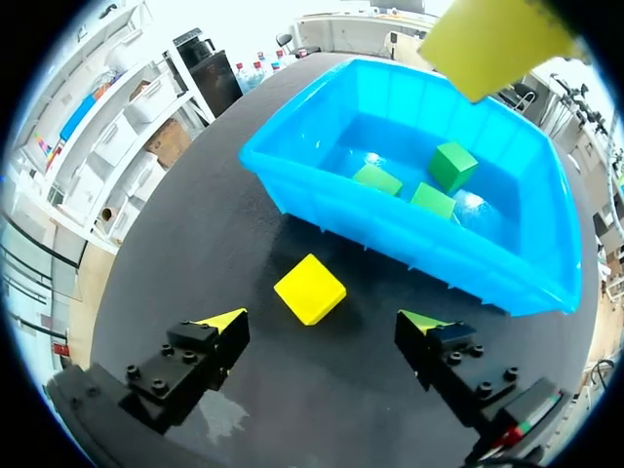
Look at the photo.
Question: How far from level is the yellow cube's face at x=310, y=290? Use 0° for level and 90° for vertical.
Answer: 1°

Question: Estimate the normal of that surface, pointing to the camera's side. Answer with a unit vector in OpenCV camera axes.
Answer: (-0.19, -0.39, -0.90)

